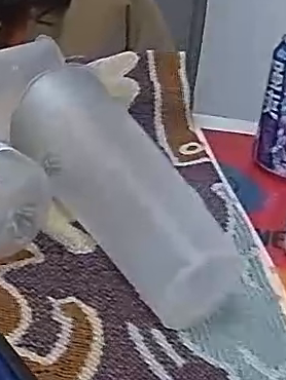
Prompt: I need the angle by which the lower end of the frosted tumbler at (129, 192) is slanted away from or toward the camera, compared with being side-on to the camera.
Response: Toward by 36°

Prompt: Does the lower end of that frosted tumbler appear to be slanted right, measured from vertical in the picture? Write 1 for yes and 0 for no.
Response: 1

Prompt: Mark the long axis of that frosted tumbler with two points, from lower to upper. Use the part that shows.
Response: (214, 309) and (33, 81)

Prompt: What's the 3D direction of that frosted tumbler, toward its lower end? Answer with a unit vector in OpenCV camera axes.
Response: [0.56, 0.62, -0.55]

